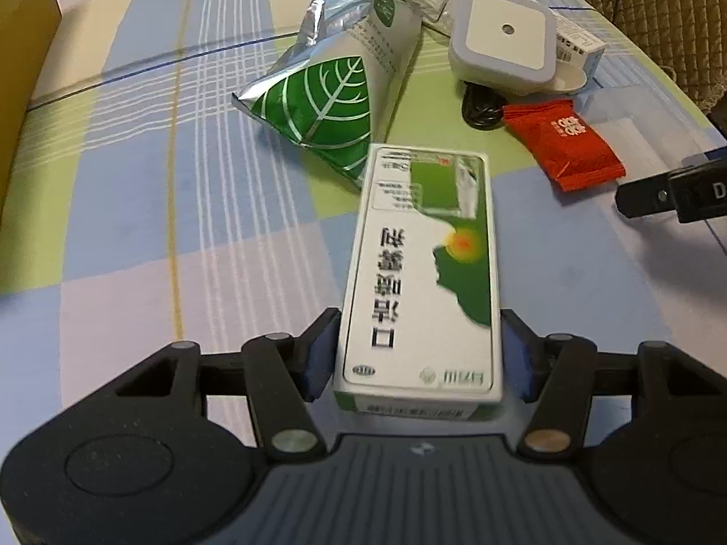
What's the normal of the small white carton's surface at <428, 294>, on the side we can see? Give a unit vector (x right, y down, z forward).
x=-0.02, y=-0.50, z=-0.87

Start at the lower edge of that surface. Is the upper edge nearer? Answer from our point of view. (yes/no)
No.

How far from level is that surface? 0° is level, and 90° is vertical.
3°.

